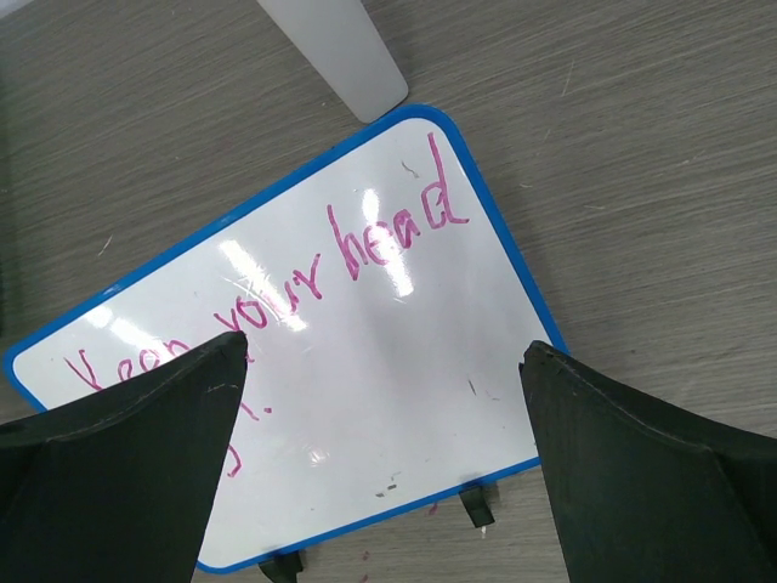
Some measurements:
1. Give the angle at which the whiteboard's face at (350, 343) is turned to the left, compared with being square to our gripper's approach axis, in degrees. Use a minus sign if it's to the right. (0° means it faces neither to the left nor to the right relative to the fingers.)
5
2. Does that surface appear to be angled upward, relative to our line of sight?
no
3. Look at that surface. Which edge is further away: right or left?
left
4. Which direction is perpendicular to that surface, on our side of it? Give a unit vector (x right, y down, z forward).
(-0.08, 0.40, -0.91)
